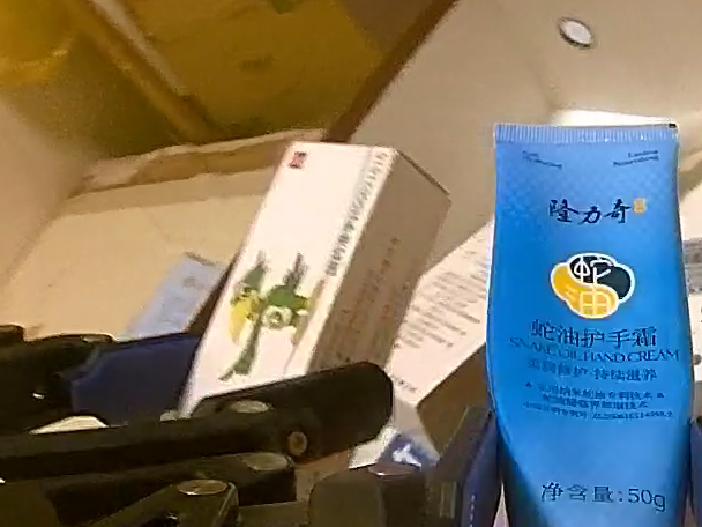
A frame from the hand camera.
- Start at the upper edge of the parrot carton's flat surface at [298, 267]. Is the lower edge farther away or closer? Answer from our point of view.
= closer
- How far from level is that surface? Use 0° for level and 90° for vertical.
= 12°
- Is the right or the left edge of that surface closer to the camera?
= right
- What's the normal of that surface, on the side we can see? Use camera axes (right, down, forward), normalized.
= [-0.56, -0.42, -0.72]
